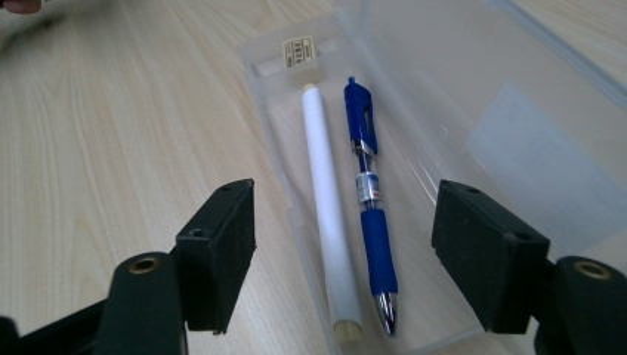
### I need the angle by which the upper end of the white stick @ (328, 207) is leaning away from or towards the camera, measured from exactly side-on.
31 degrees away.

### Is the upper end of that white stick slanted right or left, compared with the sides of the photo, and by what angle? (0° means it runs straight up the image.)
9 degrees left.

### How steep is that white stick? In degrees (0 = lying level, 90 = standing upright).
0 degrees.

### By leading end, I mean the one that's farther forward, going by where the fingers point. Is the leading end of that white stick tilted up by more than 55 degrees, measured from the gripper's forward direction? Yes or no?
No.

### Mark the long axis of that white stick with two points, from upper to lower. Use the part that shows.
(309, 84) and (349, 339)

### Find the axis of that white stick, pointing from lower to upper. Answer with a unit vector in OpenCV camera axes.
(-0.12, -0.84, 0.53)

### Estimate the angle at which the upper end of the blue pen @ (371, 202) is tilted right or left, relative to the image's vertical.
8 degrees left.

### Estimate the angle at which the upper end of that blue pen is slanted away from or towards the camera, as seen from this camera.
30 degrees away.

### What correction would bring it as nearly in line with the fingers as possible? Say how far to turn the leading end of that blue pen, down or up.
Turn it 41 degrees down.

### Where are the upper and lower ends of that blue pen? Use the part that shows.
(354, 76) and (389, 336)

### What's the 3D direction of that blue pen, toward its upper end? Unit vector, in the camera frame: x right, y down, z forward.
(-0.03, -0.86, 0.52)

